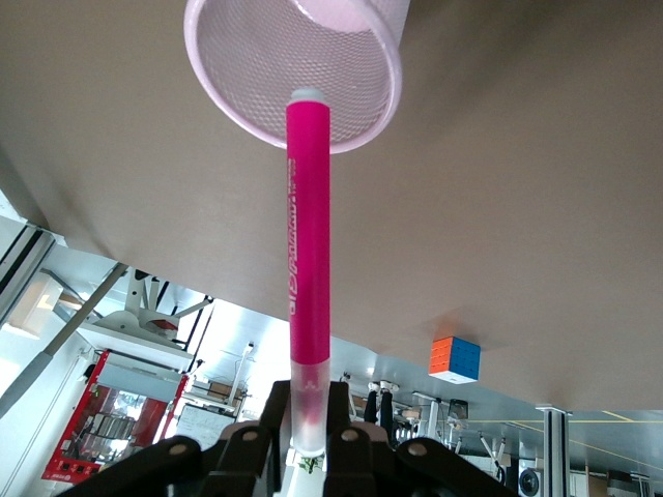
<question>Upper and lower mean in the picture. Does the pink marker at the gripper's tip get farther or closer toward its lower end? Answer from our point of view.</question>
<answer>farther</answer>
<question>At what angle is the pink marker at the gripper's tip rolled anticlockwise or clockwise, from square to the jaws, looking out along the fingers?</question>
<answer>clockwise by 1°</answer>
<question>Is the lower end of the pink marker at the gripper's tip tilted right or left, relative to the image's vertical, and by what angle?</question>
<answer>0°</answer>
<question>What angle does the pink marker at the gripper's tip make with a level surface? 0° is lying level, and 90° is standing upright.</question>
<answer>50°</answer>
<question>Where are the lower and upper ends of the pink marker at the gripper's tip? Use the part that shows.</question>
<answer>(310, 456) and (308, 89)</answer>
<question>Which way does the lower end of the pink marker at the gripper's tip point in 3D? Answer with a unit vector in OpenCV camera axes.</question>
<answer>x=0.00, y=0.99, z=0.16</answer>
